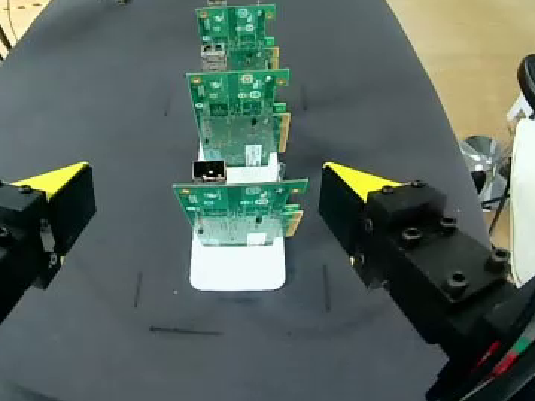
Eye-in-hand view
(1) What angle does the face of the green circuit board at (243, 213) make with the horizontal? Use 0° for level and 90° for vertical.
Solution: 89°
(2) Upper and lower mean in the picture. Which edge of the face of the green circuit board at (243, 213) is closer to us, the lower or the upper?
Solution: the upper edge
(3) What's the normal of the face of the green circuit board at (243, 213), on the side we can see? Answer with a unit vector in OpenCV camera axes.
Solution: (0.06, 0.92, -0.39)
